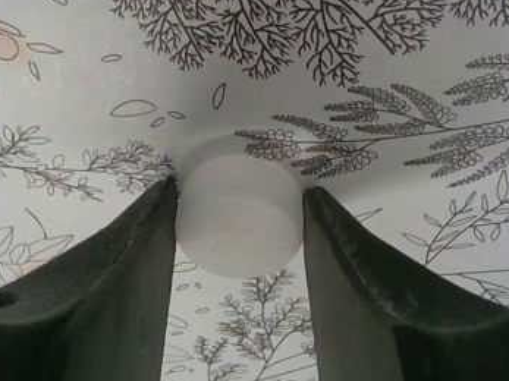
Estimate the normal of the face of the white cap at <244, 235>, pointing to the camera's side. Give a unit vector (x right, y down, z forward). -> x=0.07, y=0.60, z=-0.80
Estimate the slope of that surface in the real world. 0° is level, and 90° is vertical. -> 10°.
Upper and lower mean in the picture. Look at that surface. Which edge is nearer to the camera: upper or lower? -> Upper.
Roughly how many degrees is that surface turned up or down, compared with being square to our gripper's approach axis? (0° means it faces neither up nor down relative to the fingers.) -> 20° up.
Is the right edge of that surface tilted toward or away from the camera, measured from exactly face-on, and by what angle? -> 5° away.
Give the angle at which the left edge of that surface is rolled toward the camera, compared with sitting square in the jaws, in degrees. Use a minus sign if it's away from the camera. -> 4
